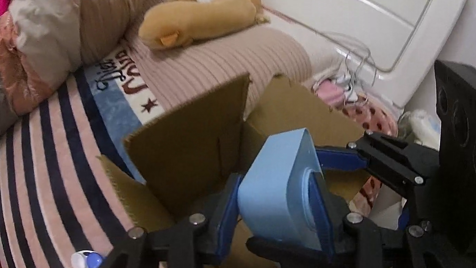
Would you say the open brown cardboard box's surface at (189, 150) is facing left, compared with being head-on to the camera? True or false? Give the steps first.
Normal (right, down, forward): [0.66, 0.61, -0.44]
Result: False
